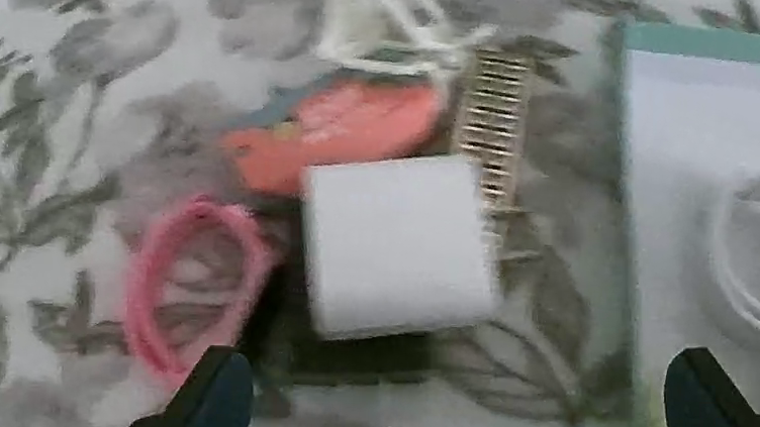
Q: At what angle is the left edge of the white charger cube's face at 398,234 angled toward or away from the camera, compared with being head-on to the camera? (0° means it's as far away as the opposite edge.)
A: Toward by 3 degrees.
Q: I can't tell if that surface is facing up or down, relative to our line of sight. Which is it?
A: Up.
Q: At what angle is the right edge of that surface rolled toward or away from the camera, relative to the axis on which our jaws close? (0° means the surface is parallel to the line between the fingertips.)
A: Away by 7 degrees.
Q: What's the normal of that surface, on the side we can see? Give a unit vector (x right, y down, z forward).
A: x=0.03, y=-0.35, z=-0.94
